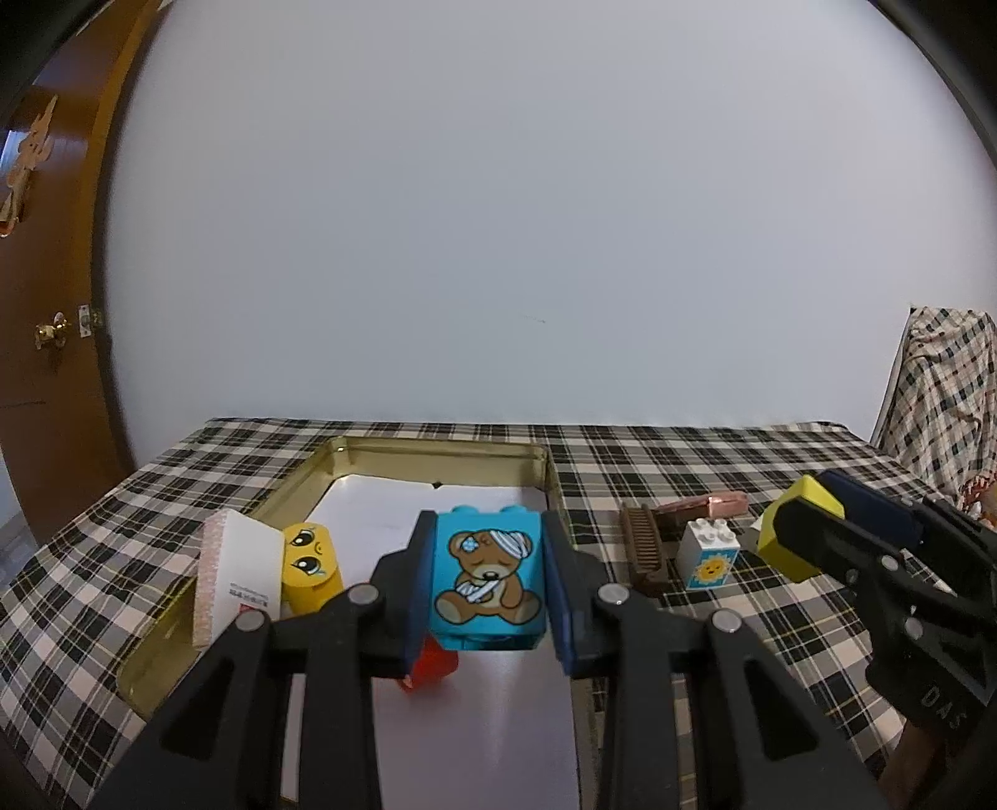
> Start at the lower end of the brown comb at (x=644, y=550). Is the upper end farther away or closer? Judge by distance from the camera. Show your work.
Ends: upper (x=635, y=503); lower (x=652, y=597)
Axis, lower to upper (right, down, forward): [0.19, -0.30, 0.93]
Result: Farther away
